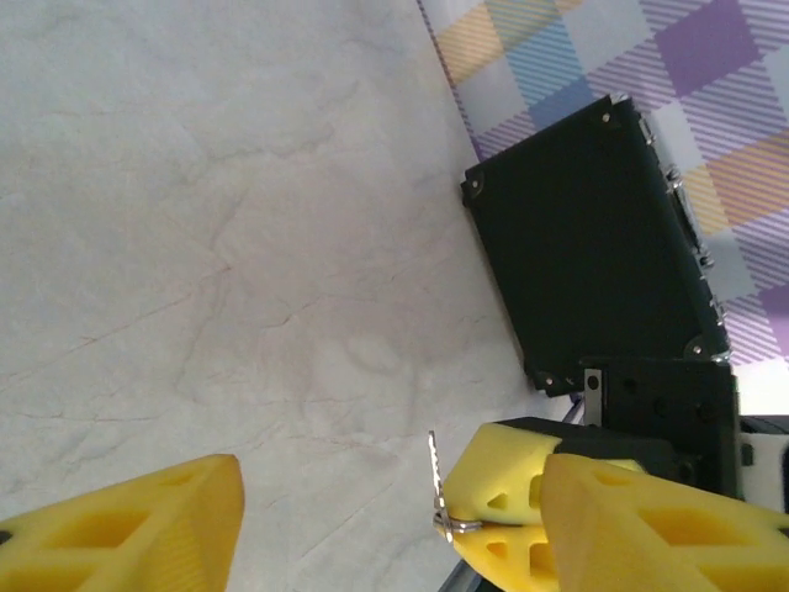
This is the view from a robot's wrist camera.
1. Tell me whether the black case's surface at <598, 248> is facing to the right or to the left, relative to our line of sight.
left
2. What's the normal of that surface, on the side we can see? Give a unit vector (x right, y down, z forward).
(-0.59, 0.19, -0.78)
